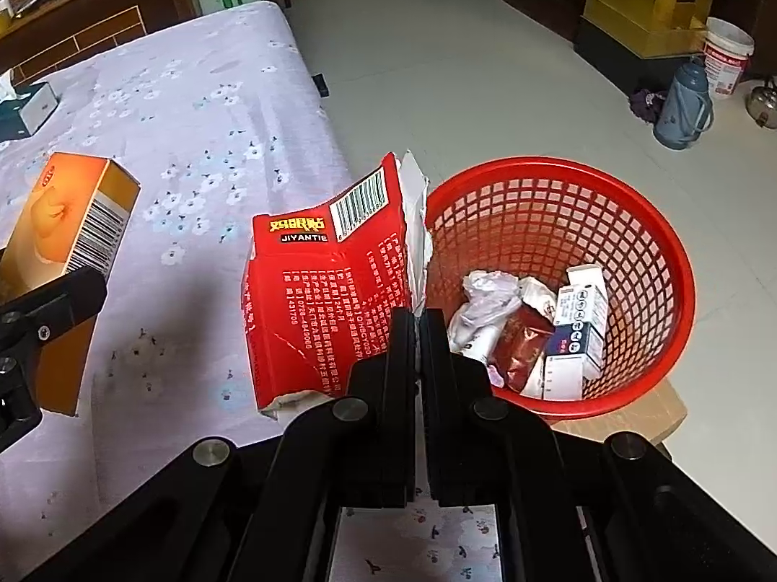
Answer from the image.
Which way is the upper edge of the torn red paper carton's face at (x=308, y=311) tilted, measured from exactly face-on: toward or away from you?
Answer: Away from me
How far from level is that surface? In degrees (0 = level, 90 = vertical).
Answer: 8 degrees
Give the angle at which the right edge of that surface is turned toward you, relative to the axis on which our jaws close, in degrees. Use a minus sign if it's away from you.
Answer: -1
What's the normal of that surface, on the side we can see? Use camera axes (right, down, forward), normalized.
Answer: x=-0.02, y=-0.47, z=-0.88
